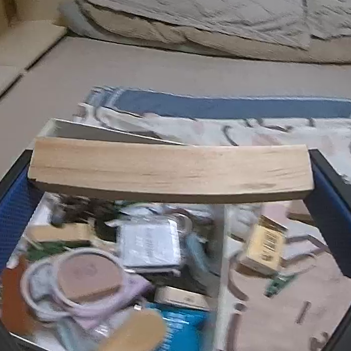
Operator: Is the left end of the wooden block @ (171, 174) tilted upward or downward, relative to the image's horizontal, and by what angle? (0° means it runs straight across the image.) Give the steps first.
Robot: Ends: left (30, 160); right (312, 173)
Result: upward by 3 degrees
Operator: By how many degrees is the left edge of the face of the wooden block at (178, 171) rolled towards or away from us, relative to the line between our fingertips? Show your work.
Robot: Normal (right, down, forward): [0.00, -0.37, -0.93]
Line between the fingertips: [1.00, 0.00, 0.03]
Result: away from us by 2 degrees
